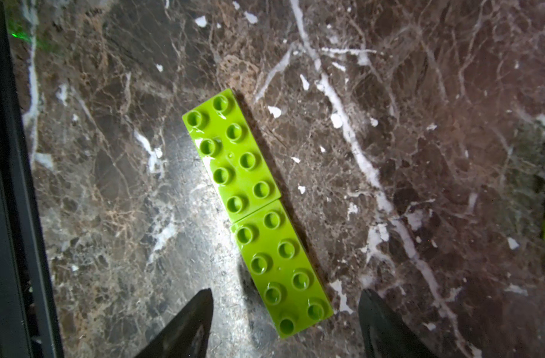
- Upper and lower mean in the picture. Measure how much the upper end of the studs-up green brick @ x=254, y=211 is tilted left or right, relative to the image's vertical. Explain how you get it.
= Ends: upper x=203, y=98; lower x=308, y=331
Result: 24° left
